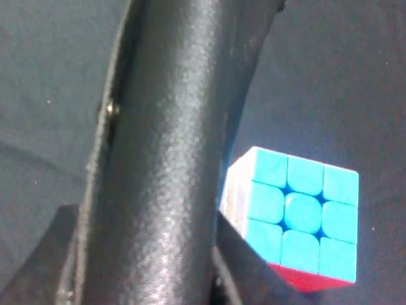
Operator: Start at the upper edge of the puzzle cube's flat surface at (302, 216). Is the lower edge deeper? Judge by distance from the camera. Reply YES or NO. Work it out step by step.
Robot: Normal (right, down, forward): [0.27, -0.27, -0.92]
Result: NO
